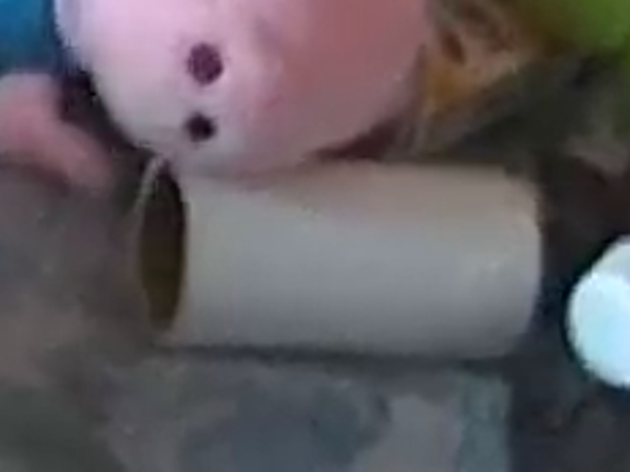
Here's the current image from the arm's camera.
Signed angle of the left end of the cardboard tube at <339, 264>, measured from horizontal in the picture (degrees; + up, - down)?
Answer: 1
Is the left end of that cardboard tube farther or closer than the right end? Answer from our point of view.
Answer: Closer.
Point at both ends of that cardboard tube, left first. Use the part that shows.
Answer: <131, 260> and <544, 269>
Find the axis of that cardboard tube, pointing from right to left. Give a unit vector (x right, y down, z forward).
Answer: x=-0.90, y=-0.02, z=-0.43
